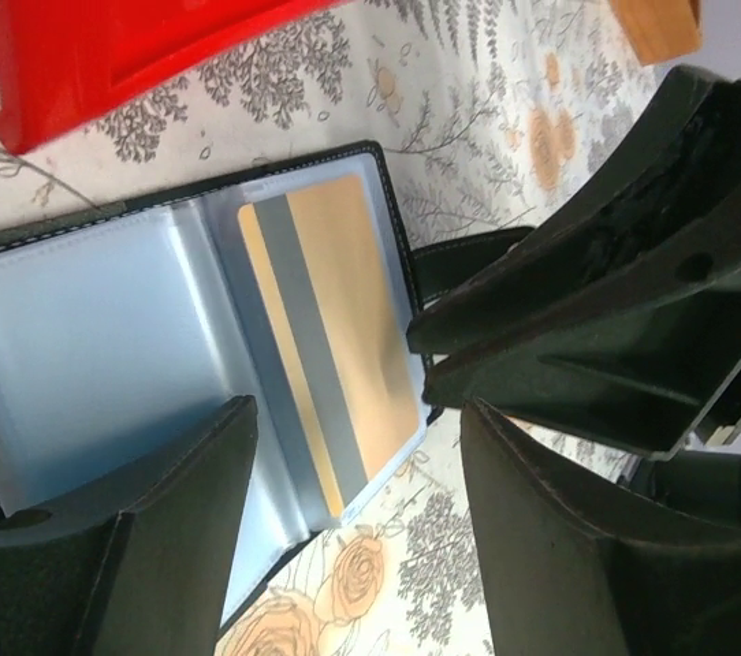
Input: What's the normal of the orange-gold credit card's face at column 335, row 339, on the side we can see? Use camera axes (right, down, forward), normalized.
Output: (0.82, -0.05, -0.57)
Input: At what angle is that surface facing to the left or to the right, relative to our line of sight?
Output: 52° to the right
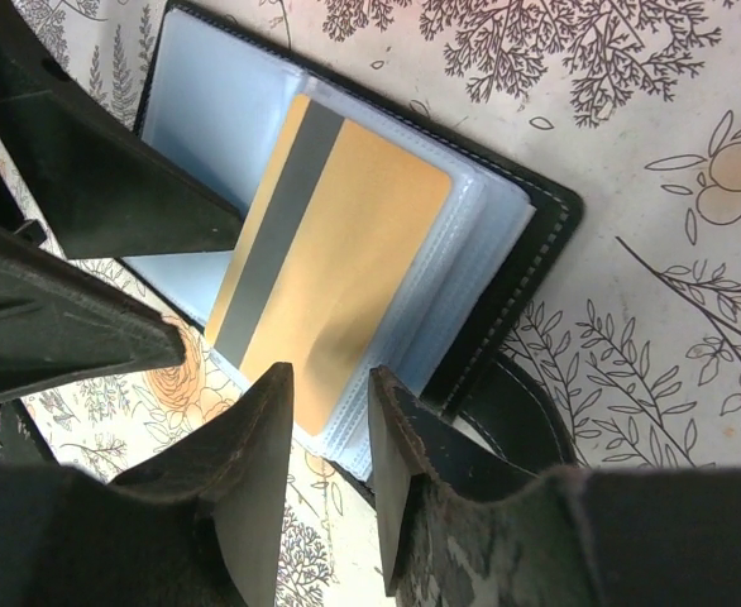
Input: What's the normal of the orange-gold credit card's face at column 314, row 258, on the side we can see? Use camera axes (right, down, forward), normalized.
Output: (-0.55, 0.12, -0.83)
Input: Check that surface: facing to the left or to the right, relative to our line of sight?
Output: to the left
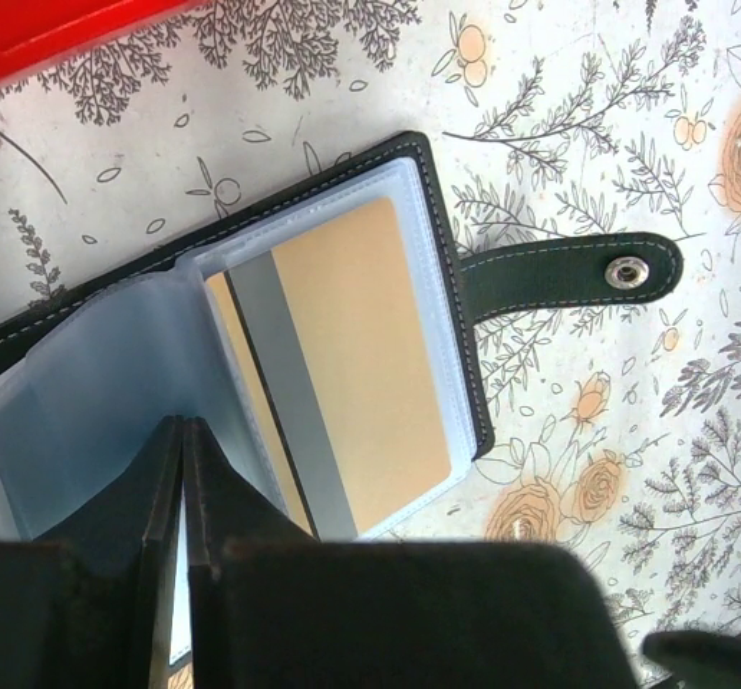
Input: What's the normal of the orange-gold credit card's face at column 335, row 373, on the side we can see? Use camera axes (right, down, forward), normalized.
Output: (0.69, 0.14, -0.71)
